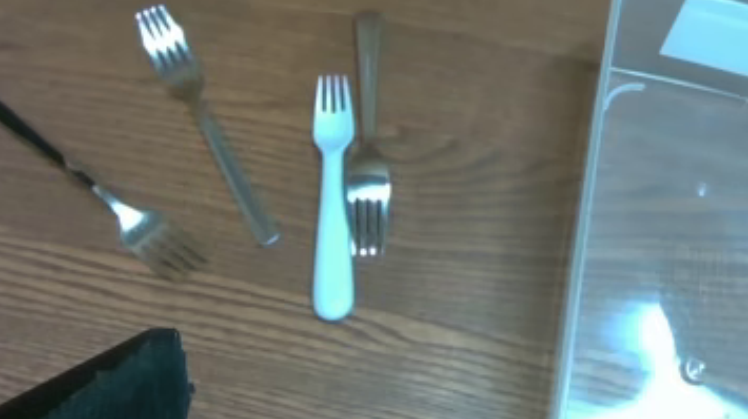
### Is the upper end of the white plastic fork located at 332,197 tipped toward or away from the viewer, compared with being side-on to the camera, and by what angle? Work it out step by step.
Ends: upper 333,76; lower 332,321
Axis, lower to upper (right, down, forward): [-0.04, -0.90, 0.44]
Result: Away from the viewer by 28 degrees.

